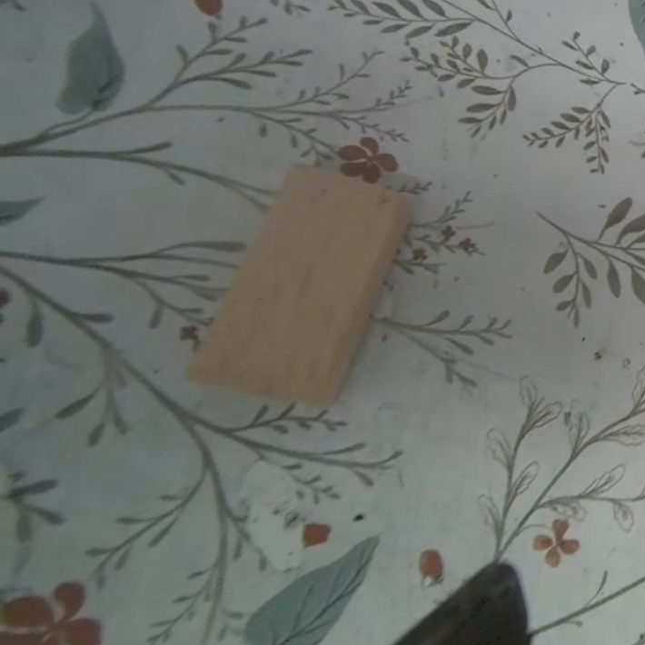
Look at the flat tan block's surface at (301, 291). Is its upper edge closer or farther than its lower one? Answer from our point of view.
farther
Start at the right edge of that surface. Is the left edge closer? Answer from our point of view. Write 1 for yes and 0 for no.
0
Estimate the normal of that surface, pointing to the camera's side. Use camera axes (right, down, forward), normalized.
[-0.24, -0.19, -0.95]
